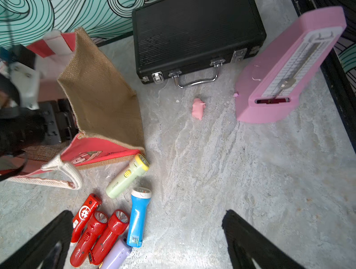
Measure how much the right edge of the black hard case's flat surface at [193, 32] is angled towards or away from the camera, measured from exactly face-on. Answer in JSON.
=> {"direction": "towards", "degrees": 2}
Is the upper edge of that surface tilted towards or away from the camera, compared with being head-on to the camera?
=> away
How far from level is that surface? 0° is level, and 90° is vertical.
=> 1 degree
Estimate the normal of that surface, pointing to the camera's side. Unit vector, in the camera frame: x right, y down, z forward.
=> (-0.06, -0.21, -0.98)
